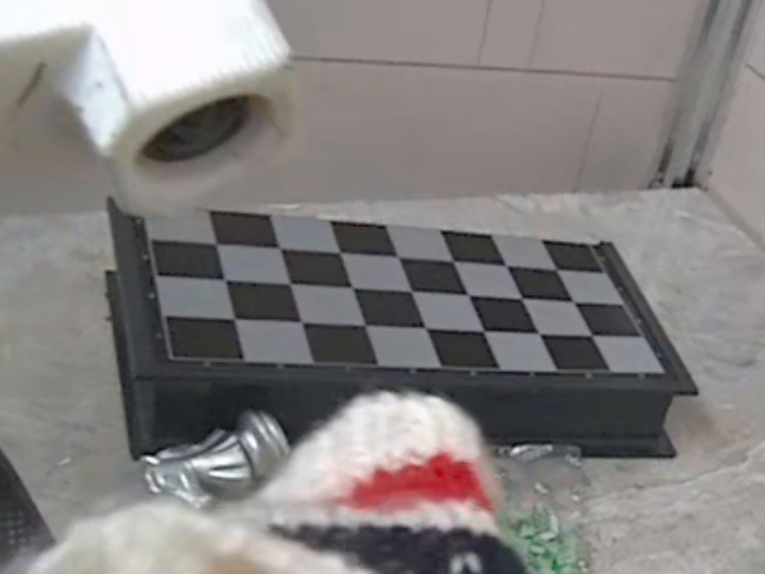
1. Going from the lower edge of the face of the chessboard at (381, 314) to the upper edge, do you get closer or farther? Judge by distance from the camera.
farther
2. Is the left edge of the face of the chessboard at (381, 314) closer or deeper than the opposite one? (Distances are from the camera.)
closer
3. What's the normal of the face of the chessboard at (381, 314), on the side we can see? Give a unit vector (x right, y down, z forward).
x=0.18, y=-0.83, z=-0.53
